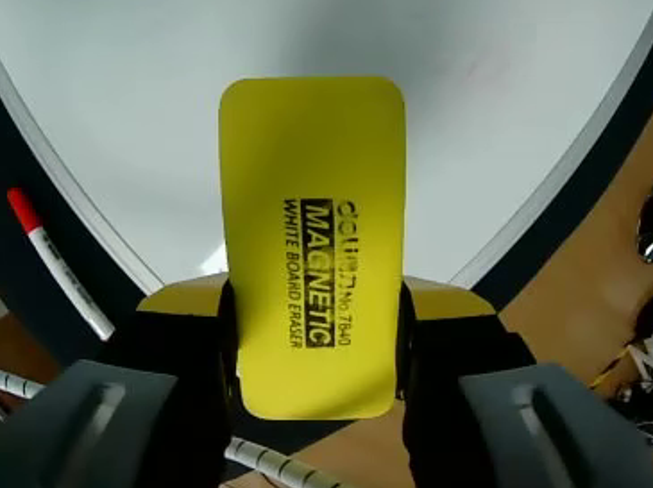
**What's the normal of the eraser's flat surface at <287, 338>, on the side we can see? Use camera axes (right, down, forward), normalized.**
x=0.01, y=0.30, z=-0.95

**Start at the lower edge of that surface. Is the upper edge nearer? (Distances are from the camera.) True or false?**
true

